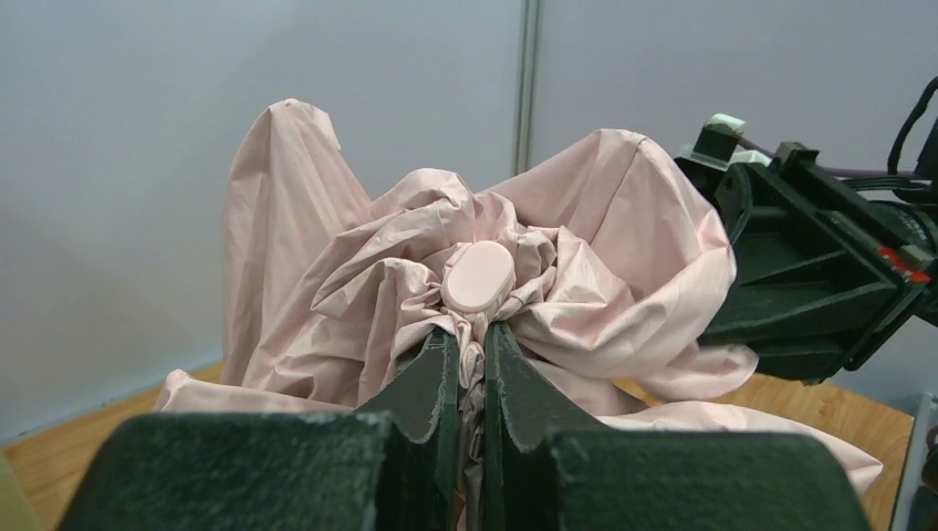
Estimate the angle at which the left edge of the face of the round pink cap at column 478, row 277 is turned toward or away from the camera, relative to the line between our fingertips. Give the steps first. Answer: Normal (right, down, forward): x=-0.04, y=-0.62, z=-0.79
Line between the fingertips: x=1.00, y=0.01, z=-0.01
Result: away from the camera by 2°
